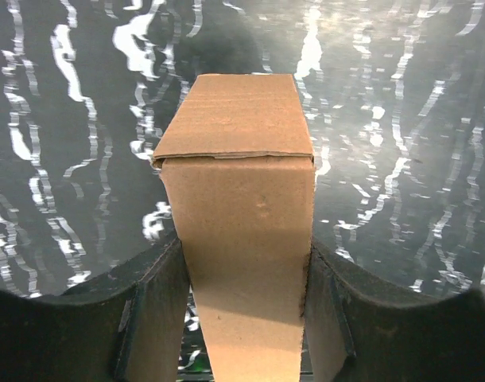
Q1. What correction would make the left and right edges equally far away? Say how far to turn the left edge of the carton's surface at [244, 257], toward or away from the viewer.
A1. Turn it 6 degrees toward the viewer

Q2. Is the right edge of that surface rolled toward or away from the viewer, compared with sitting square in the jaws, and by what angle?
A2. 3 degrees toward the viewer

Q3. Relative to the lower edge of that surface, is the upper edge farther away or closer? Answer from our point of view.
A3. Closer

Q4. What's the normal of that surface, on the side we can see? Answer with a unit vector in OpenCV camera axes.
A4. x=-0.08, y=0.57, z=-0.82

